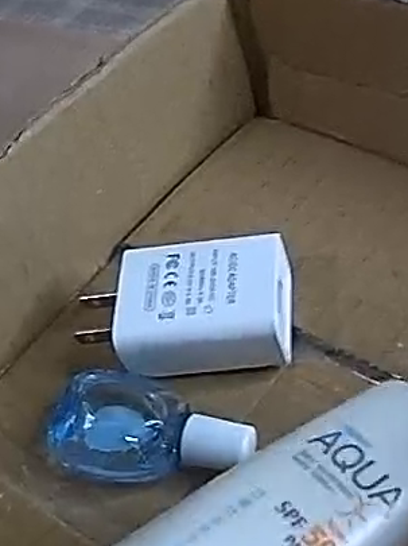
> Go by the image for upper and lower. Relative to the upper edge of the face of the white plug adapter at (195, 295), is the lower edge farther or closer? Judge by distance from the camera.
Closer
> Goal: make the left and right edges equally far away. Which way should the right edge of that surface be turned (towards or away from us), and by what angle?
Turn it 18° away from us
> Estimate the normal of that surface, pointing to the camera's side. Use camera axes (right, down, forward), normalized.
[-0.24, -0.60, -0.77]
